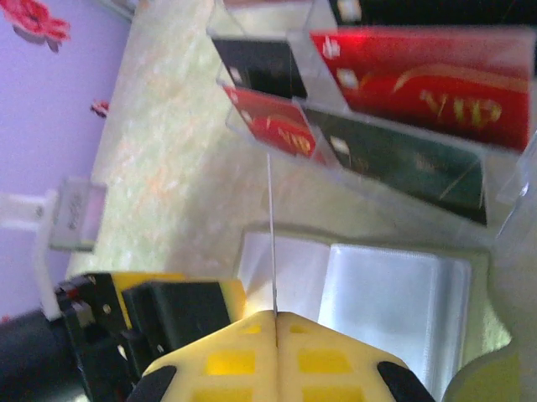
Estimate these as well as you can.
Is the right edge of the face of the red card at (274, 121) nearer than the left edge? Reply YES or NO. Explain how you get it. Normal (right, down, forward): [-0.68, 0.71, -0.19]
Result: YES
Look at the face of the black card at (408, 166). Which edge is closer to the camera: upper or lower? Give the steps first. Normal (right, down, forward): [-0.64, 0.76, -0.12]
Result: The upper edge.
